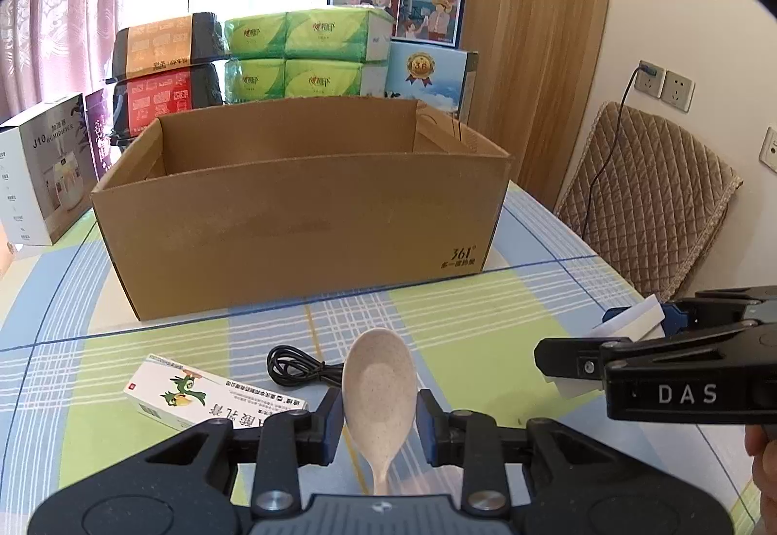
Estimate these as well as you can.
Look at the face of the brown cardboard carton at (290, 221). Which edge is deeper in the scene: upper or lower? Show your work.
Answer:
Normal (right, down, forward): (0.31, 0.63, -0.72)
Result: Lower
